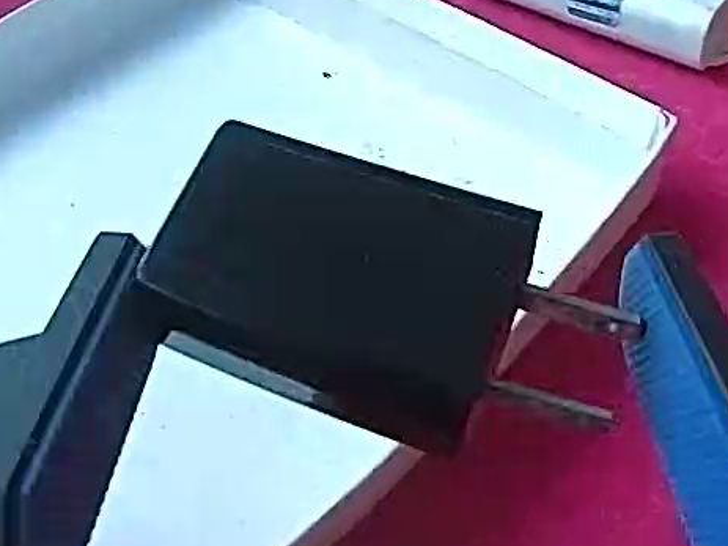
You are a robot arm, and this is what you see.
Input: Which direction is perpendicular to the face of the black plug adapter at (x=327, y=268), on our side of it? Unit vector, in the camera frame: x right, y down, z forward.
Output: [-0.01, -0.36, -0.93]
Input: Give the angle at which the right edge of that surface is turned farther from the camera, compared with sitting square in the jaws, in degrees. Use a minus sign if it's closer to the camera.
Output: 1
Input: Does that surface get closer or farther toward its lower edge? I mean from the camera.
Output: Closer.
